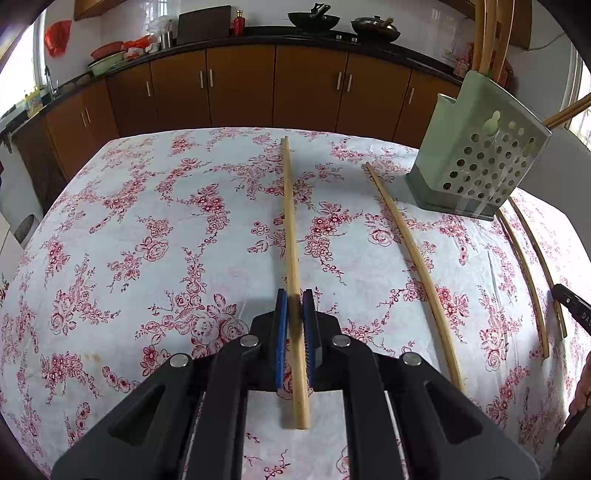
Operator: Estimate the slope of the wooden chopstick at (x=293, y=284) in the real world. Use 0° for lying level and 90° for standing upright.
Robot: 1°
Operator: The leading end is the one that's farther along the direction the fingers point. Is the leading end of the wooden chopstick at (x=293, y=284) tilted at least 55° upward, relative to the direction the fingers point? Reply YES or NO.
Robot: NO
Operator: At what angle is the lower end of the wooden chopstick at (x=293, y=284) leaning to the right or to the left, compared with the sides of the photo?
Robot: right by 3°
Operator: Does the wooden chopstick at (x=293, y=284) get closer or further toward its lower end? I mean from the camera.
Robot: closer
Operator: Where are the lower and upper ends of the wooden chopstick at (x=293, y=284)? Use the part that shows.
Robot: (x=302, y=429) and (x=285, y=136)
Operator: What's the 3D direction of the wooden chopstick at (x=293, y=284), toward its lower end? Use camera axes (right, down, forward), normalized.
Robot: (0.06, 0.79, -0.61)
